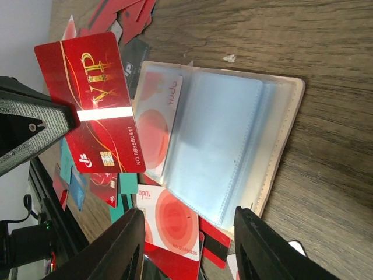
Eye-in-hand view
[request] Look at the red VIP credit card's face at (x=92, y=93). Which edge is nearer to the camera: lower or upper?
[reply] Upper
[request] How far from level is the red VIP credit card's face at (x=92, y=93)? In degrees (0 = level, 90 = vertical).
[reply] 45 degrees
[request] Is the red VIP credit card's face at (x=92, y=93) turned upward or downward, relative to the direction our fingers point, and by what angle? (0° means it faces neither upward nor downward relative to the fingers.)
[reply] 0 degrees
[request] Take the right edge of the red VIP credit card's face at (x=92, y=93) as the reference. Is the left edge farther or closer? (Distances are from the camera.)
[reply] Farther
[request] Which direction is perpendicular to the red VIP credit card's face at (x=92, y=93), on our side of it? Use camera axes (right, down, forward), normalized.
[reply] [-0.11, 0.41, -0.90]
